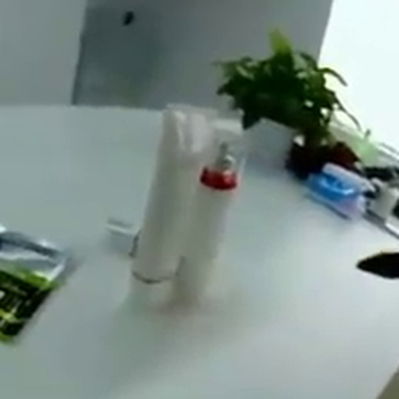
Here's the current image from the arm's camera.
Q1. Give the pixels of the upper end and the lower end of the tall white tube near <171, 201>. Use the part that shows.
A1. <194, 107> and <145, 296>

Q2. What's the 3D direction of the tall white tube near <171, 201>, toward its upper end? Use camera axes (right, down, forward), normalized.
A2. [0.28, -0.92, -0.29]

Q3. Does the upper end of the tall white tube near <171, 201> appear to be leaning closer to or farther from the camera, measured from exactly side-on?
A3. closer to the camera

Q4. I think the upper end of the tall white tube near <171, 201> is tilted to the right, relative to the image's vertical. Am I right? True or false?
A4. true

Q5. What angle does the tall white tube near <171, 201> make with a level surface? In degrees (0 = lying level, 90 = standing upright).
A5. 88 deg

